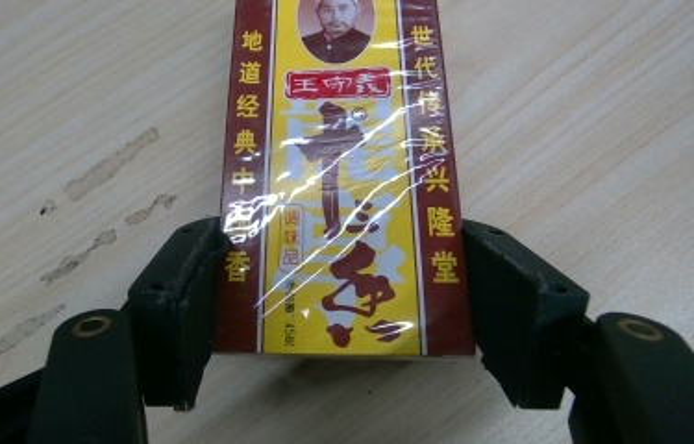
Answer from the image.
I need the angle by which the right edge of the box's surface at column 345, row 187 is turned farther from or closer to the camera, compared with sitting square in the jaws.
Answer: closer by 3°
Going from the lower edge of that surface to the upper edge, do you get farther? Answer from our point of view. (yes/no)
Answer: yes
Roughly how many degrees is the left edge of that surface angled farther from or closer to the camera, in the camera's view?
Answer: closer by 3°
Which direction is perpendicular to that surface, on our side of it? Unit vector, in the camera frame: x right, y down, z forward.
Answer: (0.05, -0.27, -0.96)
